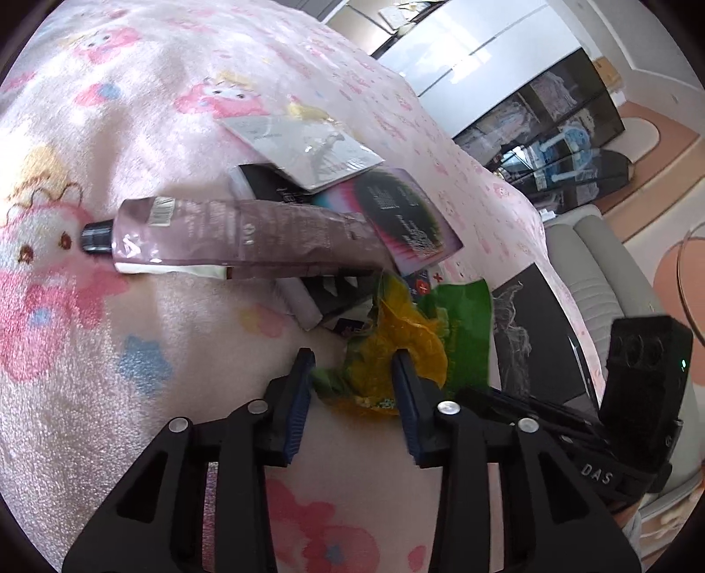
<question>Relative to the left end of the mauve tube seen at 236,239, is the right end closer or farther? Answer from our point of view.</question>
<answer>Farther.</answer>
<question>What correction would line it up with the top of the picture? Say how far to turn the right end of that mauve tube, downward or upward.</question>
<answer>Turn it up by 3 degrees.</answer>
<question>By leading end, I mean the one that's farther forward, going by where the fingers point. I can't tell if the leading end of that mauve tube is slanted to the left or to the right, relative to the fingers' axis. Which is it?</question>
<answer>Right.</answer>
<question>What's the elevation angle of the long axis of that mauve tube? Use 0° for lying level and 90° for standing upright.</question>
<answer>9 degrees.</answer>
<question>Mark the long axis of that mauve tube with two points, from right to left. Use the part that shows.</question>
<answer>395,252 and 81,237</answer>
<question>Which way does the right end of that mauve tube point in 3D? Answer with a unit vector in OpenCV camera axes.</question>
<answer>(0.85, 0.01, 0.52)</answer>
